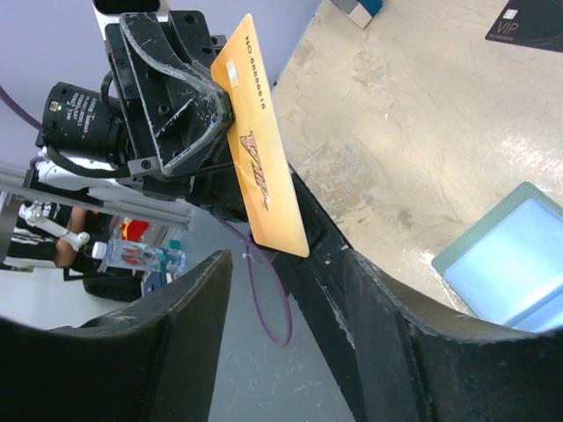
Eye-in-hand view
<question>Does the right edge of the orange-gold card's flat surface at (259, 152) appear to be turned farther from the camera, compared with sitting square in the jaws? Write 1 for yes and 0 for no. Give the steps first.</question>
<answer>Normal (right, down, forward): [-0.87, 0.27, -0.42]
Line between the fingertips: [1.00, 0.00, -0.02]
Result: 0</answer>
